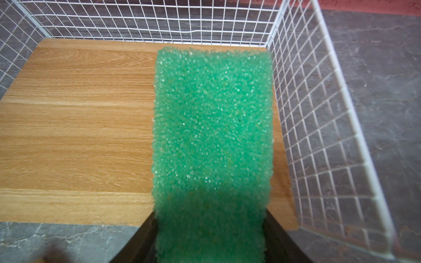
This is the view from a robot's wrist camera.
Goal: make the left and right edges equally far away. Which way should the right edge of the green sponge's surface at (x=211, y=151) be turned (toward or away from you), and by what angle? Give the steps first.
Normal (right, down, forward): (-0.01, -0.05, -1.00)
Result: 0°.

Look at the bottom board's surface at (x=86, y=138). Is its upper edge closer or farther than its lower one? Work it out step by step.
Normal (right, down, forward): (0.03, -0.38, -0.93)
Result: Farther.

